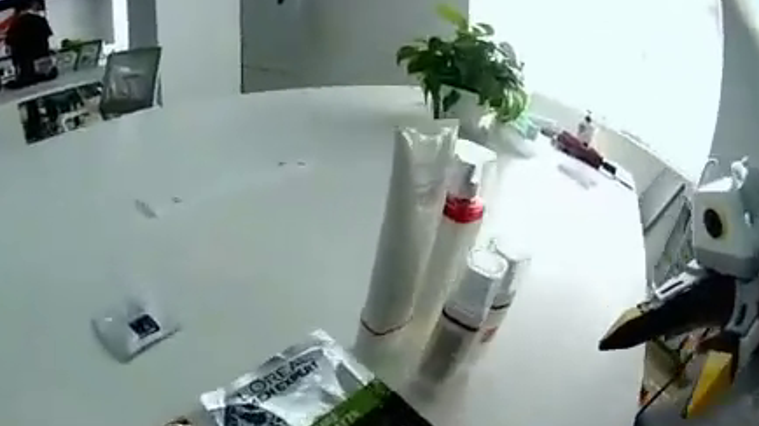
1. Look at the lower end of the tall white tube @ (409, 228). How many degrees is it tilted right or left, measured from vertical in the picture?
Left by 14 degrees
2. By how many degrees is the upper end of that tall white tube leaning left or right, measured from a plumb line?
0 degrees
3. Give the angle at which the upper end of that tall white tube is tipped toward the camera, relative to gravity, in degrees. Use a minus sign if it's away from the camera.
-3
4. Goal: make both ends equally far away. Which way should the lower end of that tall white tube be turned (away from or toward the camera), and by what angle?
Turn it toward the camera by 28 degrees
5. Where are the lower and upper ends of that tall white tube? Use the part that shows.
(378, 336) and (431, 119)
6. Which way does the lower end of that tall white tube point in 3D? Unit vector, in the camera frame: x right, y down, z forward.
x=-0.18, y=0.89, z=0.41
